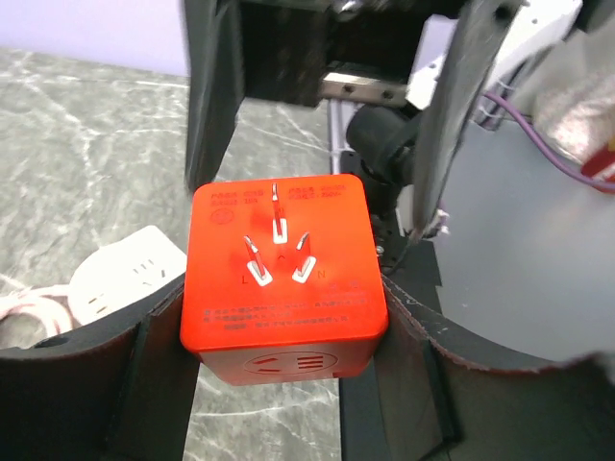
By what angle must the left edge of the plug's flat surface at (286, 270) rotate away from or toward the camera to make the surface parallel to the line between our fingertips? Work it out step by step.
Normal (right, down, forward): (0.00, -0.51, -0.86)
Line between the fingertips: (1.00, 0.01, 0.00)
Result: 0 degrees
